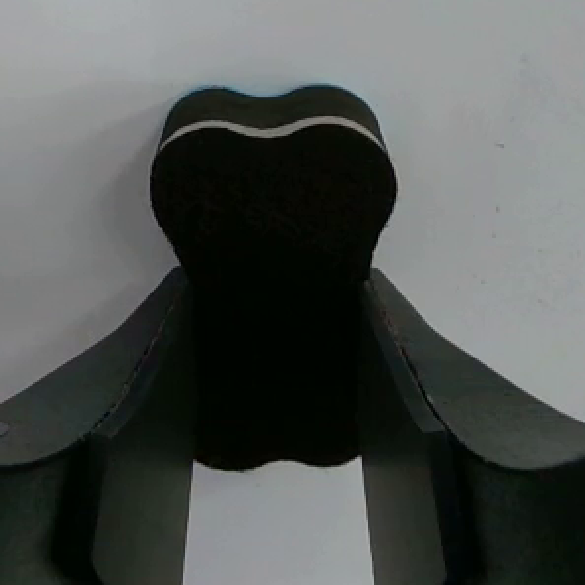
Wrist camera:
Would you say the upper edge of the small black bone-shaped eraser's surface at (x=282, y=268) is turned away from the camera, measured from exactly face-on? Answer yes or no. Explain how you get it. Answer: Normal (right, down, forward): [0.10, 0.58, -0.81]
Result: no
